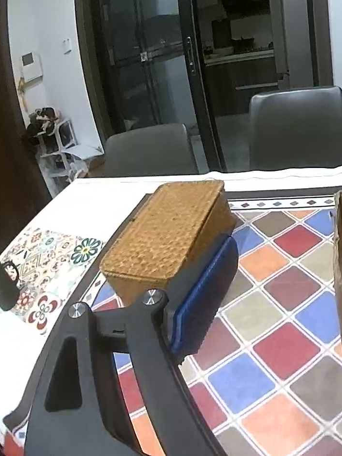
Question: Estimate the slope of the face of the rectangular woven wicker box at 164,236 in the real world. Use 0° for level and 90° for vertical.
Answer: 0°

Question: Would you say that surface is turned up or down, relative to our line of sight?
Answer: Up

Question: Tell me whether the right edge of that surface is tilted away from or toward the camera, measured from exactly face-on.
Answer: Toward the camera

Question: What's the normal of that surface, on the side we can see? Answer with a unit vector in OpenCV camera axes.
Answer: [-0.35, -0.77, -0.53]

